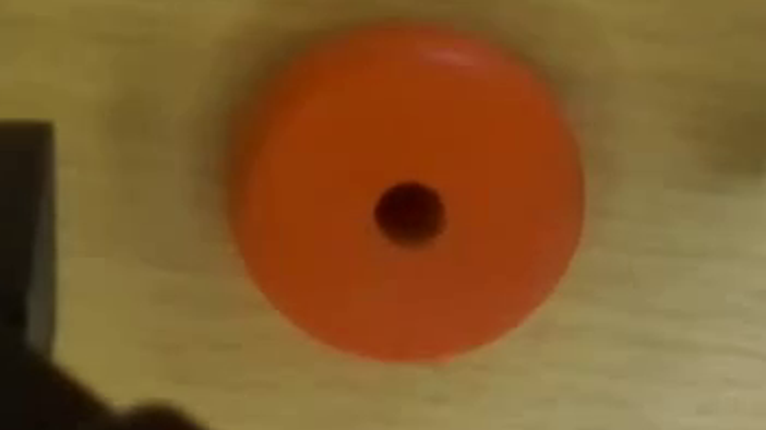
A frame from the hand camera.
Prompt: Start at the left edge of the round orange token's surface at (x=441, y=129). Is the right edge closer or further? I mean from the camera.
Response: Further

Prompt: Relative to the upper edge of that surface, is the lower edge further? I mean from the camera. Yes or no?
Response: Yes

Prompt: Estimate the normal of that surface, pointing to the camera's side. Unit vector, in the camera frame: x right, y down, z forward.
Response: x=0.12, y=0.39, z=-0.91

